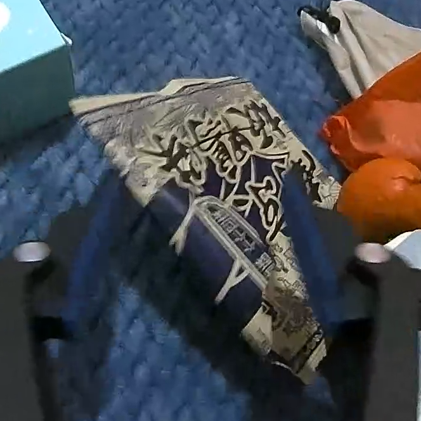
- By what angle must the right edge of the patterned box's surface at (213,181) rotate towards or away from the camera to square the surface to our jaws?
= turn it 22° towards the camera
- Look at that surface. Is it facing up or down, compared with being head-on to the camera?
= up
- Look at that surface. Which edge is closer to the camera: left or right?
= left
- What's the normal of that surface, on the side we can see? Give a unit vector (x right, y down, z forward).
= x=0.40, y=-0.48, z=-0.78
